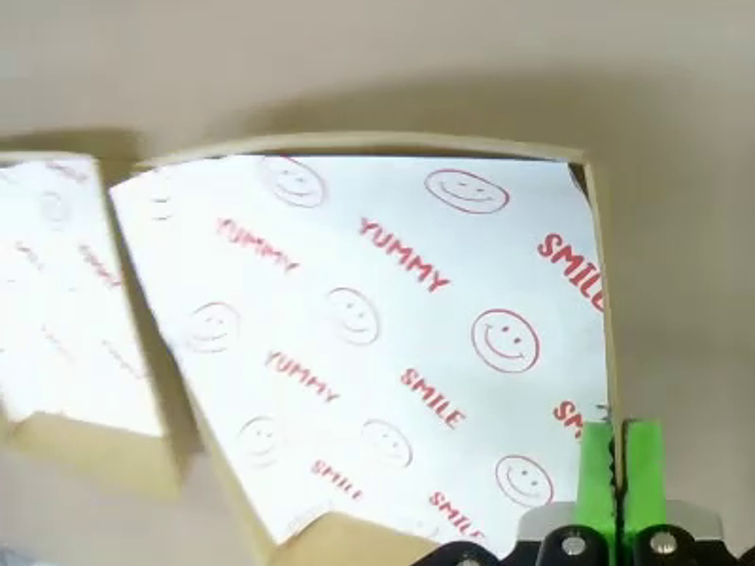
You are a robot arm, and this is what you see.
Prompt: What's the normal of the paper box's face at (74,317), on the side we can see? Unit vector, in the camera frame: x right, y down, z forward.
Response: [-0.34, 0.41, -0.85]

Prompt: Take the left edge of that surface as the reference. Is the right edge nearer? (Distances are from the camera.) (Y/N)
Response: Y

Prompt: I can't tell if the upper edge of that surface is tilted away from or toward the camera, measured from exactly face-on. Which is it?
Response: toward

